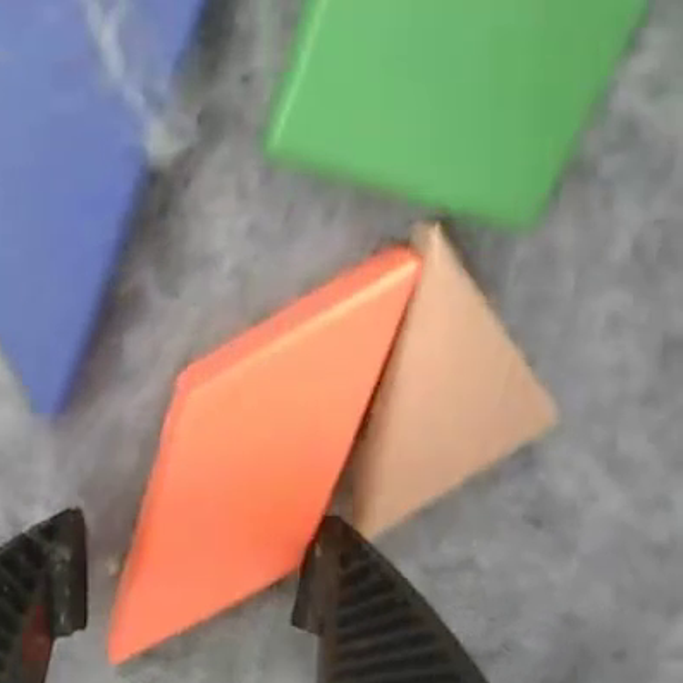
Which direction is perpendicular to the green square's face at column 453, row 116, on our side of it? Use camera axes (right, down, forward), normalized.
x=0.28, y=0.36, z=-0.89
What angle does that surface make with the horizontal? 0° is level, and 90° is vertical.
1°
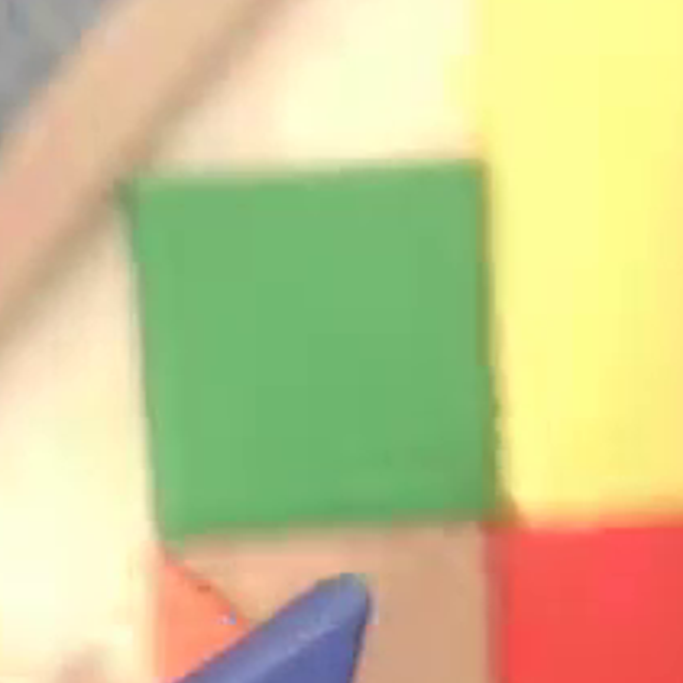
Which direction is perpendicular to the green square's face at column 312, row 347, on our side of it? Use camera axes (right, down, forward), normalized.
x=0.24, y=-0.06, z=-0.97
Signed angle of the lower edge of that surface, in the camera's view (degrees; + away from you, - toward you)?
-3
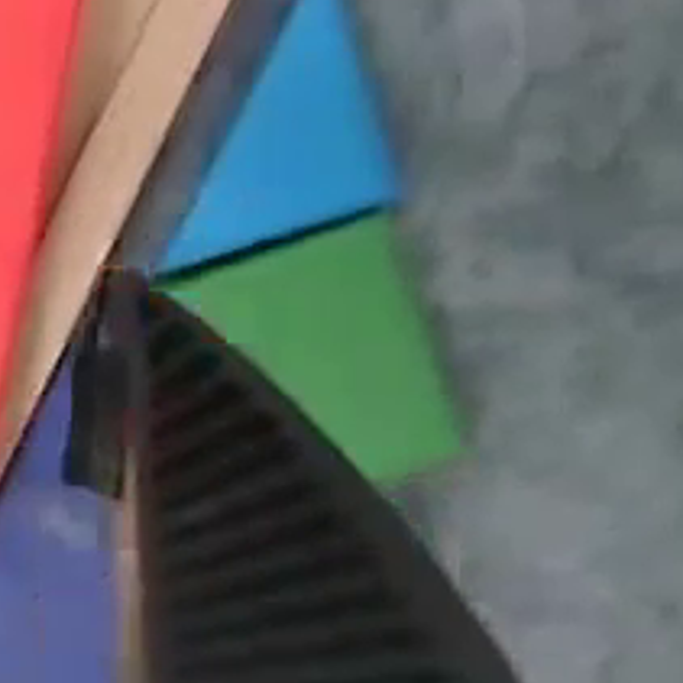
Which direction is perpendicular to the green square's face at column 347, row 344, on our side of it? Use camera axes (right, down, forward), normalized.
x=0.19, y=0.17, z=-0.97
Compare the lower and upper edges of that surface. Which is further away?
the lower edge
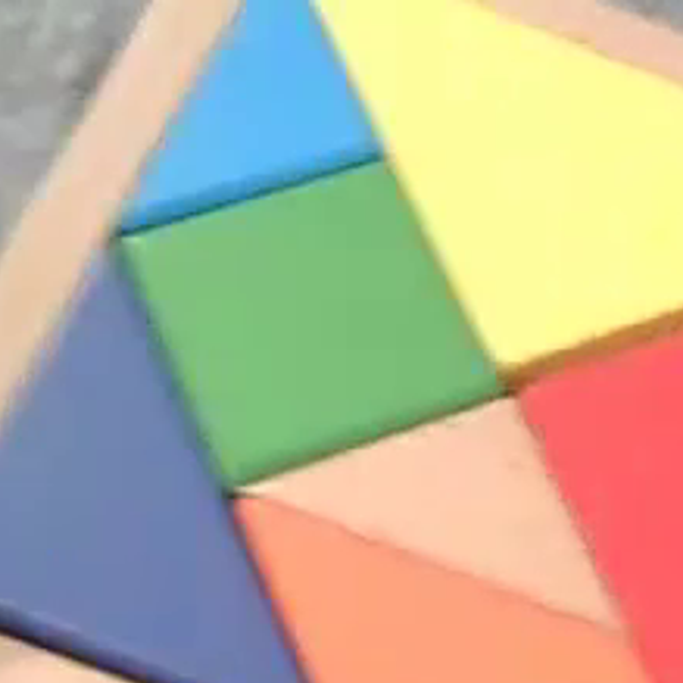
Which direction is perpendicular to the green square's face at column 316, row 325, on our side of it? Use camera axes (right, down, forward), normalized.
x=-0.05, y=-0.55, z=-0.84
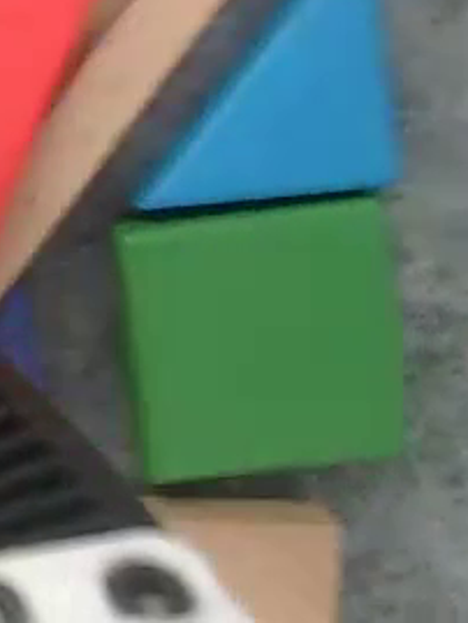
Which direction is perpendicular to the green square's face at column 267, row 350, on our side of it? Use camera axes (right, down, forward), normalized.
x=0.35, y=0.26, z=-0.90
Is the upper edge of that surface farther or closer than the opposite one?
closer
